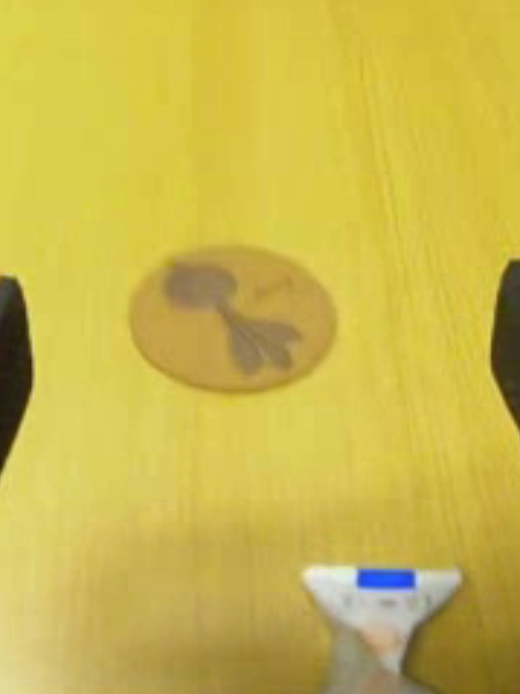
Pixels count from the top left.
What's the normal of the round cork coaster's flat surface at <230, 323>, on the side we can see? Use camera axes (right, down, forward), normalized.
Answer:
x=0.05, y=-0.54, z=-0.84
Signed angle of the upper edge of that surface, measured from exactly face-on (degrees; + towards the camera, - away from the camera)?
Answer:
-34
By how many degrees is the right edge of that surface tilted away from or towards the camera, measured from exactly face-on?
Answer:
Away by 2°.
